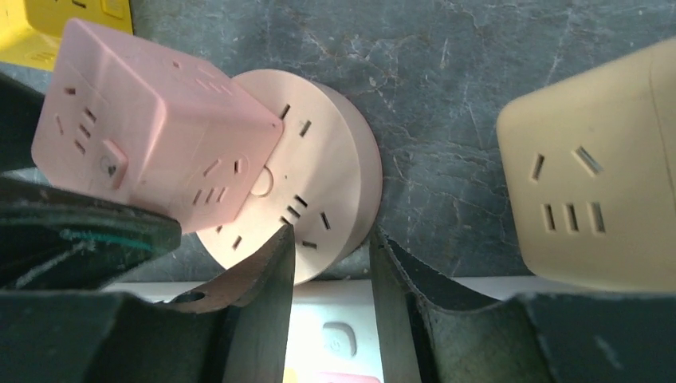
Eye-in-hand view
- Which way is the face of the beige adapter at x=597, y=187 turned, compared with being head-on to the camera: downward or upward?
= downward
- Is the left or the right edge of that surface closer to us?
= the right edge
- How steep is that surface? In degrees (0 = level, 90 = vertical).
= 43 degrees
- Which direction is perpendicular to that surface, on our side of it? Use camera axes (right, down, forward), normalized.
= x=-0.91, y=0.18, z=-0.37
